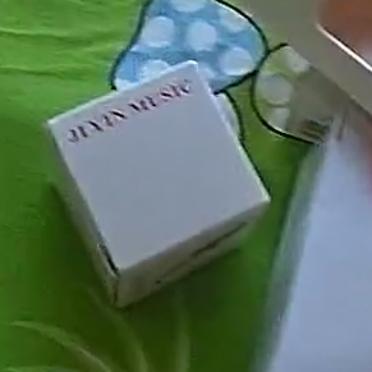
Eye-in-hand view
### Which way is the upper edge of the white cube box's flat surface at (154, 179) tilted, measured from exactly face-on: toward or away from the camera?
Away from the camera

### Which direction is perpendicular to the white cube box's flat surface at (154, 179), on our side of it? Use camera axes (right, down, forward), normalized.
[0.13, -0.31, -0.94]

